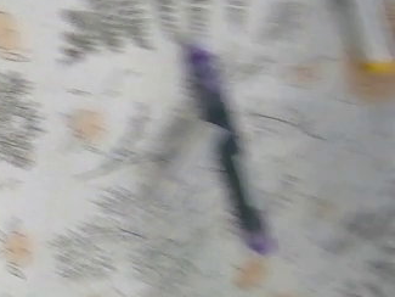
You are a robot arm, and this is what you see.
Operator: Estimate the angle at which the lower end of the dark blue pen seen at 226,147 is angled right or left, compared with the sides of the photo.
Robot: 17° right
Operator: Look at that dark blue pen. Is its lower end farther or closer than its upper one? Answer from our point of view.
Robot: Farther
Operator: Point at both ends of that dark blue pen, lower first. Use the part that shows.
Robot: 258,255 and 195,42
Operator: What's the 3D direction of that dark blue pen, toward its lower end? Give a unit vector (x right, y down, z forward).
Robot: (0.26, 0.84, 0.47)
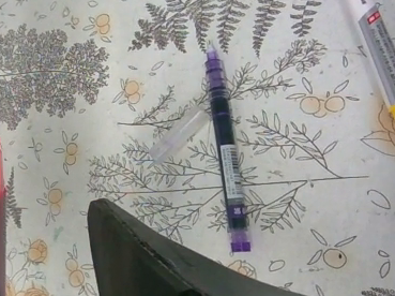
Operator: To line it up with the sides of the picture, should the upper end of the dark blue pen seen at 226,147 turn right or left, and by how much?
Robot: Turn it 8° right
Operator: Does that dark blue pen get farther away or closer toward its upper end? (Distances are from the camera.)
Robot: Farther away
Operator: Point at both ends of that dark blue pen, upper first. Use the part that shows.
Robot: 210,44 and 241,252
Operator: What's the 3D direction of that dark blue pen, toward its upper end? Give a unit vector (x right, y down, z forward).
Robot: (-0.12, -0.97, 0.23)
